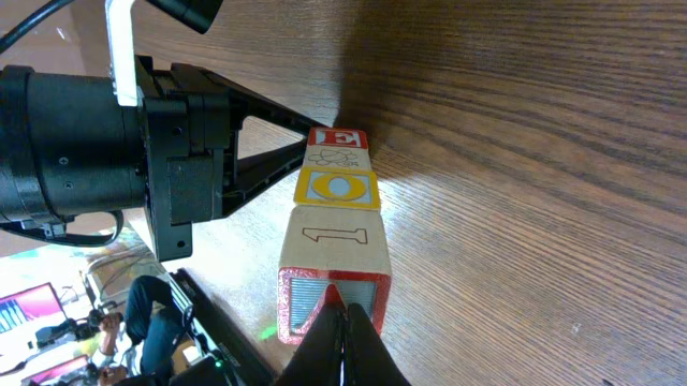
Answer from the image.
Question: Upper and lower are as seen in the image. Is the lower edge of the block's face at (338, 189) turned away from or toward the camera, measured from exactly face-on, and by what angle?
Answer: 62 degrees toward the camera

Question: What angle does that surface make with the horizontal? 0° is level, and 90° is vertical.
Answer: 89 degrees

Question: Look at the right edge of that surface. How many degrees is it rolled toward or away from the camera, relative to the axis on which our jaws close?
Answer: 5 degrees away from the camera

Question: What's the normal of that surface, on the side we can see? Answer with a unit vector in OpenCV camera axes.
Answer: [0.09, -0.87, -0.48]

